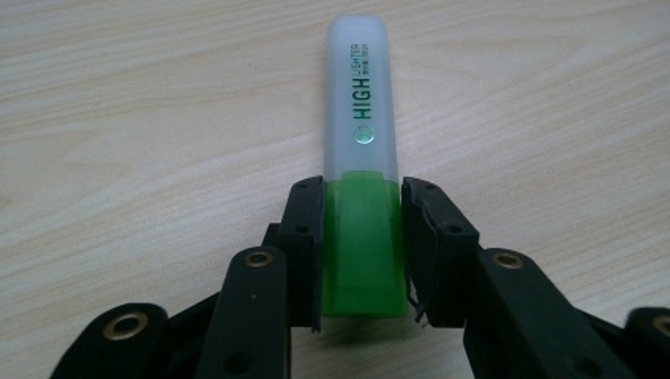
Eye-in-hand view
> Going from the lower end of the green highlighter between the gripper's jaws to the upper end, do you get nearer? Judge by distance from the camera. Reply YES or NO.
NO
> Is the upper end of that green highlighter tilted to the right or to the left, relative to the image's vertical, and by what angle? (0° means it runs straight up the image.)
1° left
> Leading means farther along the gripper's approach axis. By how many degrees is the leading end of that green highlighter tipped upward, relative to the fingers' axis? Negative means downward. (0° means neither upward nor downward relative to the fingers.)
45
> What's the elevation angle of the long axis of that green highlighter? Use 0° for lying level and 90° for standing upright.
1°
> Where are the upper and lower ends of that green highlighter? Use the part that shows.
[358, 15] and [366, 316]
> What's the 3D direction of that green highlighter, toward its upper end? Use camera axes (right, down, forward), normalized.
(0.02, -0.88, 0.47)
